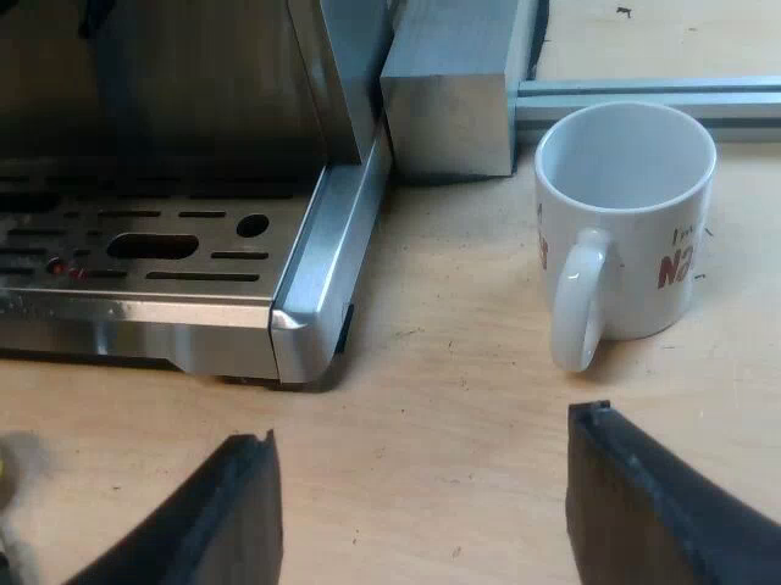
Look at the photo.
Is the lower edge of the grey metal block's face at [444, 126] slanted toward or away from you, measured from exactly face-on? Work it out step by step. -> Normal (right, down, forward): [-0.16, 0.74, -0.65]
Result: away from me
